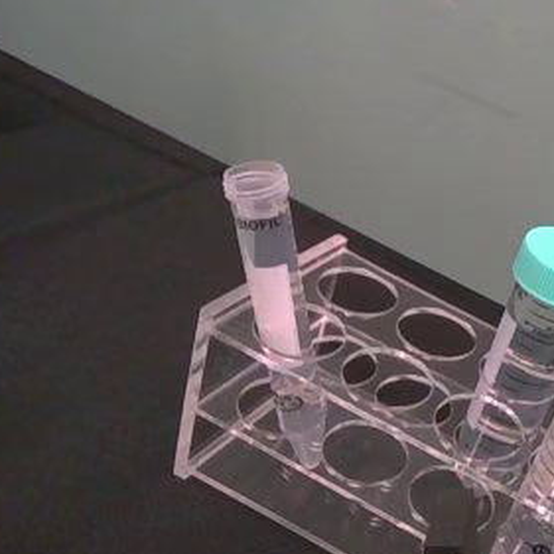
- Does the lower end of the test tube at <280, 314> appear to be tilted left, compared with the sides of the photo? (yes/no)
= No.
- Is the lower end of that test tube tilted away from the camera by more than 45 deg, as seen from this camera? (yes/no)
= No.
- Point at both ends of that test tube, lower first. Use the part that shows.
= <312, 467> and <249, 162>
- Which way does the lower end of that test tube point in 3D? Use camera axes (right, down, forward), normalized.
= [0.18, 0.89, 0.43]
